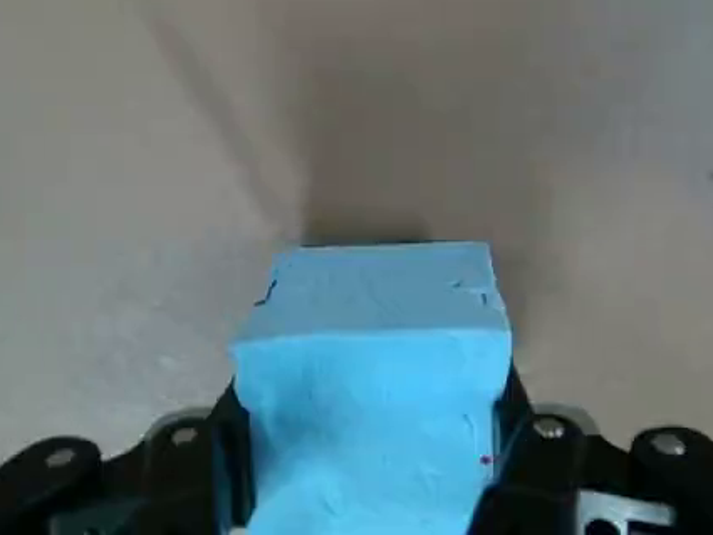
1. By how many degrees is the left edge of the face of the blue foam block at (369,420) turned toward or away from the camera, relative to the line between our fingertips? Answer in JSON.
{"direction": "none", "degrees": 0}
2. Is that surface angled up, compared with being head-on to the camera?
nope
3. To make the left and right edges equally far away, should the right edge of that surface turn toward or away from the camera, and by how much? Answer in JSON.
{"turn": "away", "degrees": 5}
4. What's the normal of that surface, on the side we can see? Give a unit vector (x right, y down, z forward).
x=-0.10, y=0.30, z=-0.95
